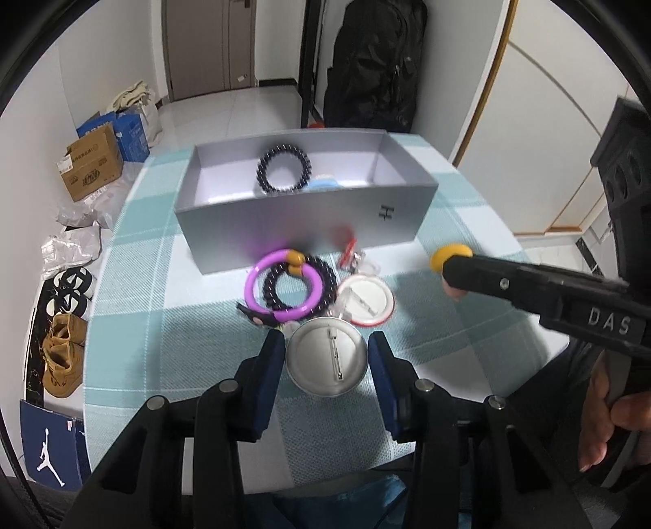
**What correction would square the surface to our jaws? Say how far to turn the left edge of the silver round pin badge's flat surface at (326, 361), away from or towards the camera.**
turn it towards the camera by 4°

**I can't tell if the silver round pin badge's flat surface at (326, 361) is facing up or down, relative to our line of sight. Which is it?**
up

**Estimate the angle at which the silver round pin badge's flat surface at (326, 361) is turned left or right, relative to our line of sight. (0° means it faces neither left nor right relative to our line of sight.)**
left by 3°

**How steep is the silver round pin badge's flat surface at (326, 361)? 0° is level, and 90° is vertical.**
10°

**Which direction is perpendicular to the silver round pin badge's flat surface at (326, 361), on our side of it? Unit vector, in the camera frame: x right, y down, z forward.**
[-0.05, -0.53, -0.85]

